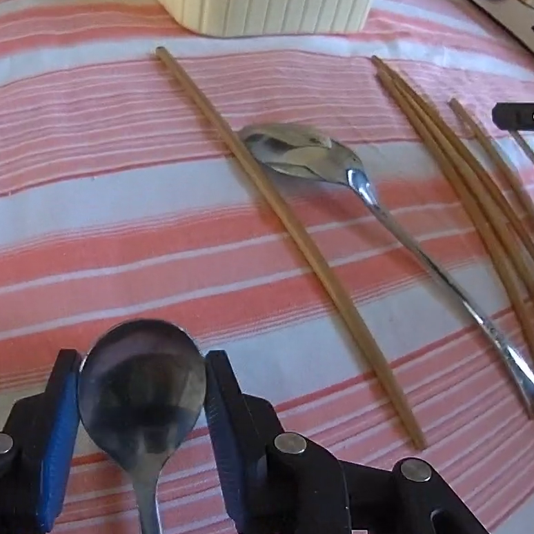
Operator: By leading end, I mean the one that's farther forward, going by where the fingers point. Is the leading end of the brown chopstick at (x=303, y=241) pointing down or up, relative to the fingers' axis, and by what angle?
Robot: 43° up.
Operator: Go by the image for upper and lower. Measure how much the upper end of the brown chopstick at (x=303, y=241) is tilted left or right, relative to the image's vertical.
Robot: 33° left.
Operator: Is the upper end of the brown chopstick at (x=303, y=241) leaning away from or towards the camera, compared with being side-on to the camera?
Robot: Away from the camera.
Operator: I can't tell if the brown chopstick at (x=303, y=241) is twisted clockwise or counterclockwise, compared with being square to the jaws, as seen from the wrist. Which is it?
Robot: Counterclockwise.
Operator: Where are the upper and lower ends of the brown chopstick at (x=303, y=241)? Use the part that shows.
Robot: (x=156, y=49) and (x=422, y=450)
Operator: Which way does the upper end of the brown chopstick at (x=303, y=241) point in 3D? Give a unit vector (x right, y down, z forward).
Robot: [-0.50, -0.81, 0.32]
